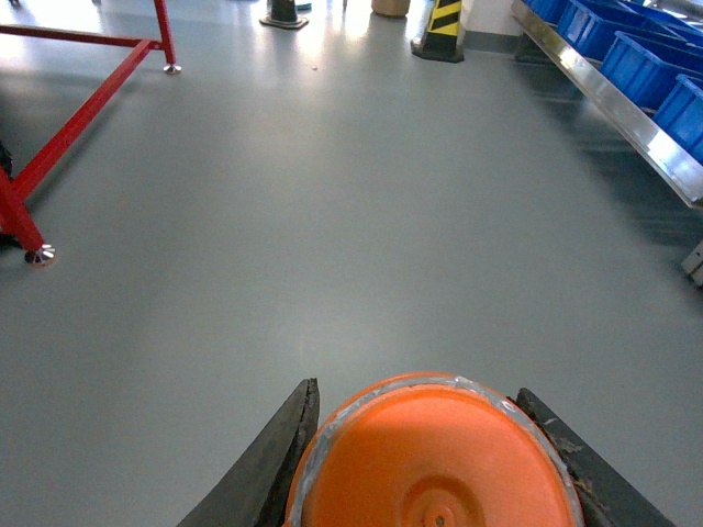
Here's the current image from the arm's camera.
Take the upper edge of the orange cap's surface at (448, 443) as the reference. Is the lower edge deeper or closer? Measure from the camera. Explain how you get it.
Normal (right, down, forward): x=0.02, y=-0.55, z=-0.84
Result: Closer
